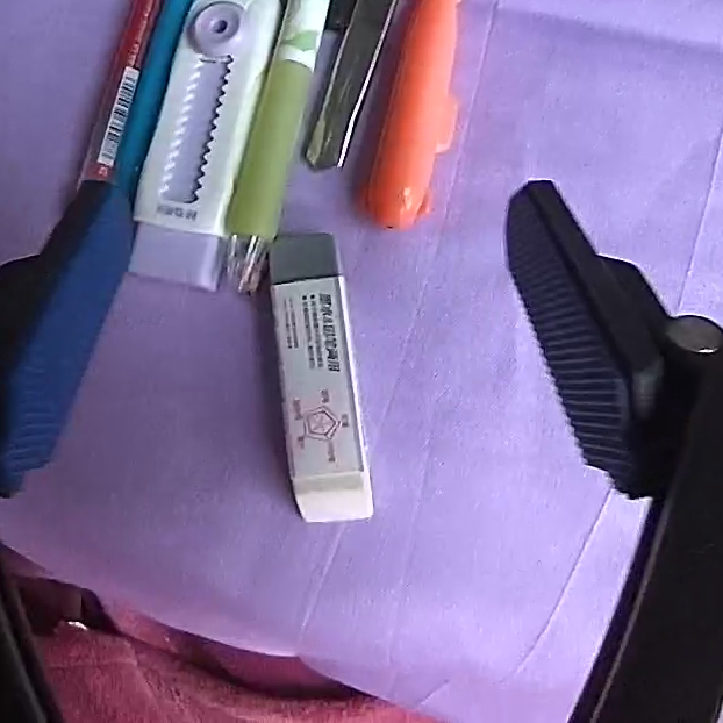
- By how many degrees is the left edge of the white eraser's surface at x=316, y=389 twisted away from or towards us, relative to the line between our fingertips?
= away by 7°
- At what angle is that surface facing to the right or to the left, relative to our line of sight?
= left by 7°
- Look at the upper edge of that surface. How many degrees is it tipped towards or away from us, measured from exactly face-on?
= 0°
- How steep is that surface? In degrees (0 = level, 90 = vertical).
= 2°
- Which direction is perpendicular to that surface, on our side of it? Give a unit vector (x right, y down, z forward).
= x=-0.07, y=-0.03, z=-1.00
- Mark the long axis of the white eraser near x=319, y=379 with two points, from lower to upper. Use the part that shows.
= x=334, y=522 and x=305, y=233
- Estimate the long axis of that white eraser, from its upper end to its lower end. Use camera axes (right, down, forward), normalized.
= x=0.11, y=0.99, z=-0.04
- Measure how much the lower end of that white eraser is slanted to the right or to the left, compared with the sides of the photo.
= right by 6°
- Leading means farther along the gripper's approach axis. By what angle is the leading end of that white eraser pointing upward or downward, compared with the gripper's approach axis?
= up by 44°
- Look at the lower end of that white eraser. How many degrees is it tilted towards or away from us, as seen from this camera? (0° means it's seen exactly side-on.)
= towards by 1°
